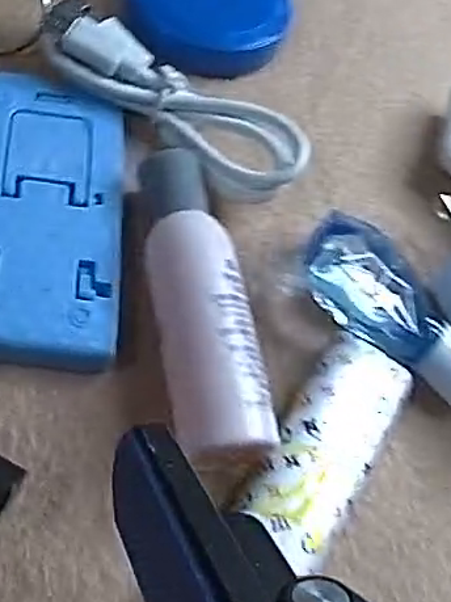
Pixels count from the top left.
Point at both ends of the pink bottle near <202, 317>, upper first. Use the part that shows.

<159, 149> and <236, 486>

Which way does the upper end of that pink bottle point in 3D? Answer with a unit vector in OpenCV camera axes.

(-0.23, -0.87, 0.43)

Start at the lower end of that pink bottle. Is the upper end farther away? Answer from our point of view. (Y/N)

Y

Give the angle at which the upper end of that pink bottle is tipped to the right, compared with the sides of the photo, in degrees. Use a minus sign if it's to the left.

-13

